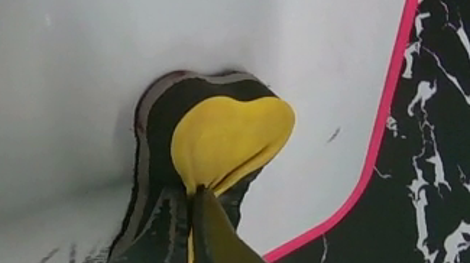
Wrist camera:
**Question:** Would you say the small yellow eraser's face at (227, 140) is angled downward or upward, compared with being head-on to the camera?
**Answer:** down

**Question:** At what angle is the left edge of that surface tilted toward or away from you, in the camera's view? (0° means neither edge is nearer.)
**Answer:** 35 degrees toward

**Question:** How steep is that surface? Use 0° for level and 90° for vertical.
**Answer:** 19 degrees

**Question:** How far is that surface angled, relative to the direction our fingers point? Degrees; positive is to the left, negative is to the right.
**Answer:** -33

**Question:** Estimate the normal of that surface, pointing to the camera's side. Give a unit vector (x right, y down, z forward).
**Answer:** x=0.55, y=0.31, z=-0.77

